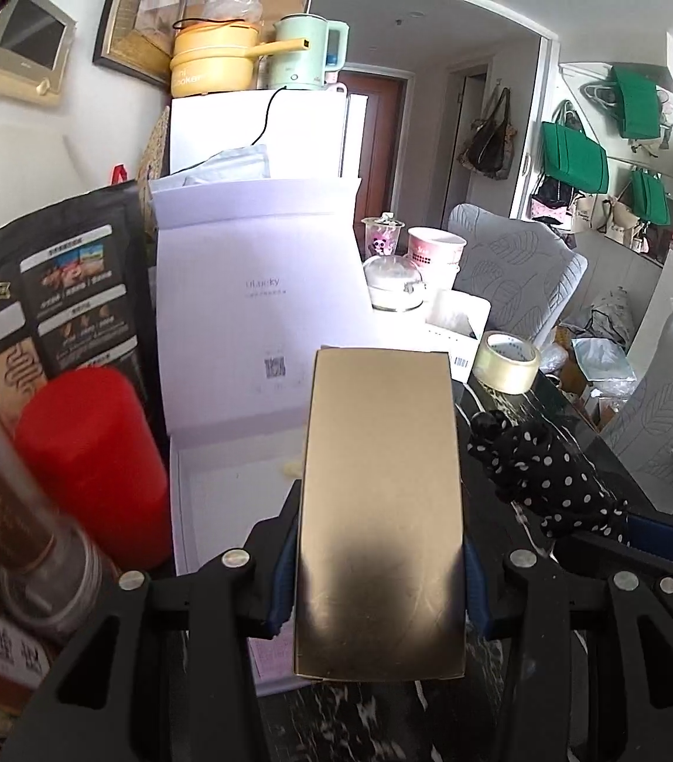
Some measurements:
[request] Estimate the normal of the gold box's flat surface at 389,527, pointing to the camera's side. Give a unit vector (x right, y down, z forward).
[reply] [-0.05, -0.49, -0.87]
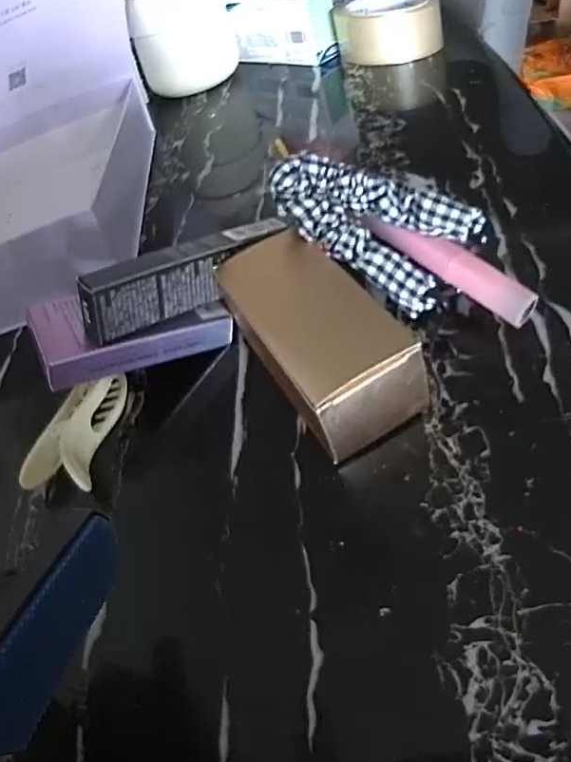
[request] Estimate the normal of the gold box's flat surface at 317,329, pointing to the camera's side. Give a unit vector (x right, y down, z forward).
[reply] [-0.27, -0.62, -0.73]
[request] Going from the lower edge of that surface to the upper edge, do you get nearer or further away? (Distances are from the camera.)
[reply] Further away.
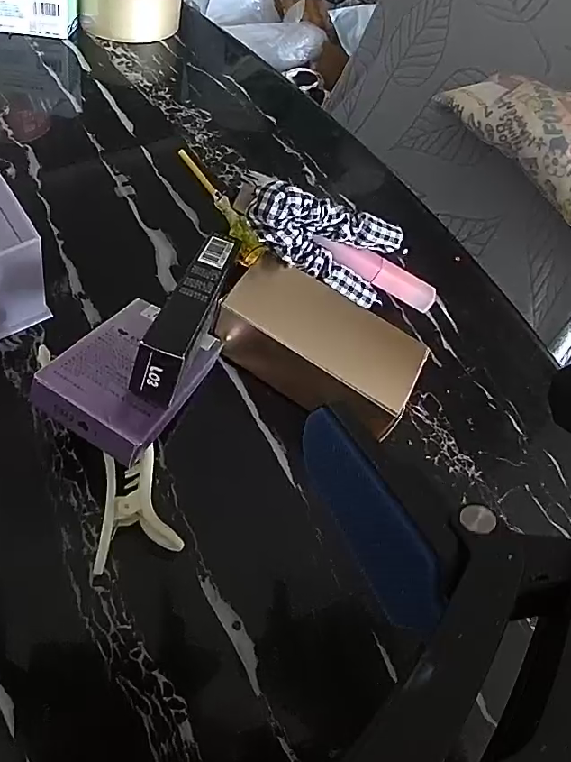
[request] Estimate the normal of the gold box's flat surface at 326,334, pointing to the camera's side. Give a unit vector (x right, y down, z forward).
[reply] [0.27, -0.48, -0.84]
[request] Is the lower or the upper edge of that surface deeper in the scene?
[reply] Upper.
